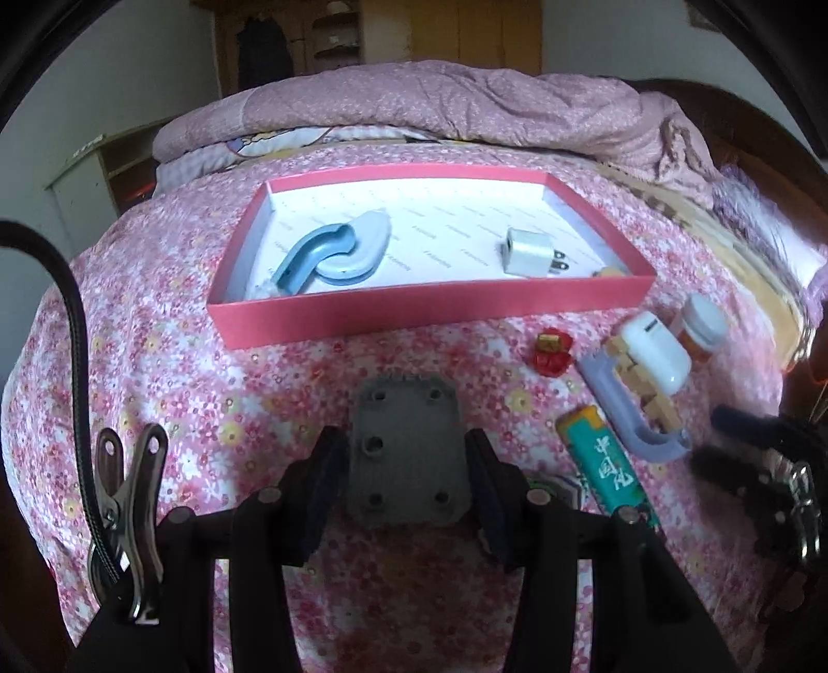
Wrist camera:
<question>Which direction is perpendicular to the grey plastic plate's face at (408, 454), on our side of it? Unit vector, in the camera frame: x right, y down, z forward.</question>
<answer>[0.03, -0.68, -0.73]</answer>
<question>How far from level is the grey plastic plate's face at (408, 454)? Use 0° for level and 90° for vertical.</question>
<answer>2 degrees</answer>
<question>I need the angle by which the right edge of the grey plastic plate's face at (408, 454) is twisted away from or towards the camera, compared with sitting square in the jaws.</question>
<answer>Towards the camera by 1 degree</answer>
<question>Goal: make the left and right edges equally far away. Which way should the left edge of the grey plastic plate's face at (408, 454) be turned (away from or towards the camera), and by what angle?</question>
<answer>Turn it away from the camera by 1 degree</answer>
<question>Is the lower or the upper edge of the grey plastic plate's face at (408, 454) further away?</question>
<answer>The upper edge</answer>
